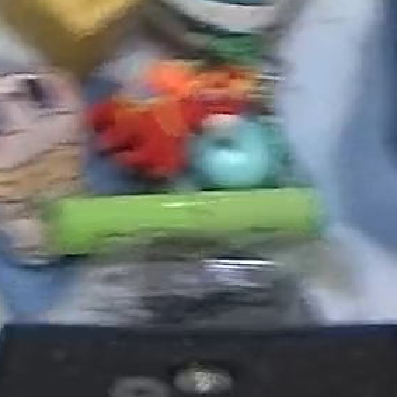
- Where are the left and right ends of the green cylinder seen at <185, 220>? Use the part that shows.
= <46, 225> and <323, 209>
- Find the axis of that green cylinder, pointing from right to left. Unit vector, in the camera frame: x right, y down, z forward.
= x=-0.94, y=0.06, z=-0.33
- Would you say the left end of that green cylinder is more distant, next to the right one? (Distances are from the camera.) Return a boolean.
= false
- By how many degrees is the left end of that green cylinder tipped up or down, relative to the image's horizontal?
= down by 3°
